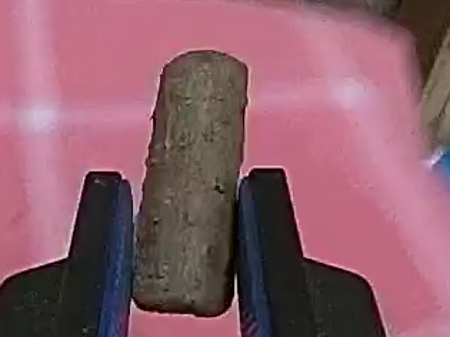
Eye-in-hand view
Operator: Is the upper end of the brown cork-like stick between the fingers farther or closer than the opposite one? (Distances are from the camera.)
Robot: farther
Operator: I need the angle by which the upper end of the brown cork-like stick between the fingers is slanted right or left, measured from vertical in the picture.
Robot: right by 7 degrees
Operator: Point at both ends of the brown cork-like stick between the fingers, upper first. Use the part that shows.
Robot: x=208, y=50 and x=177, y=315
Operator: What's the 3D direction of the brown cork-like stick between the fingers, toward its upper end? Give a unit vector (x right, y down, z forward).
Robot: x=0.06, y=-0.74, z=0.67
